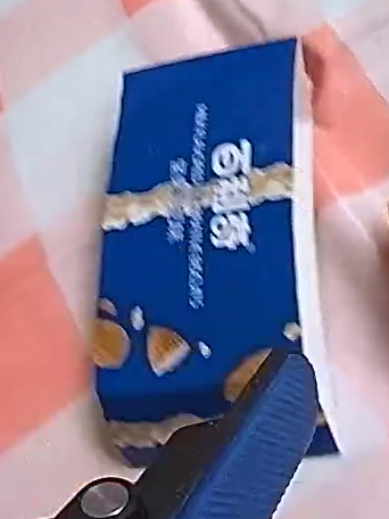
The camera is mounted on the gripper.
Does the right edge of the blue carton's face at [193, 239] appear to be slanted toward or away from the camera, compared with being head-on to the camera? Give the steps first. Normal (right, down, forward): x=-0.42, y=-0.34, z=-0.84
Result: toward the camera
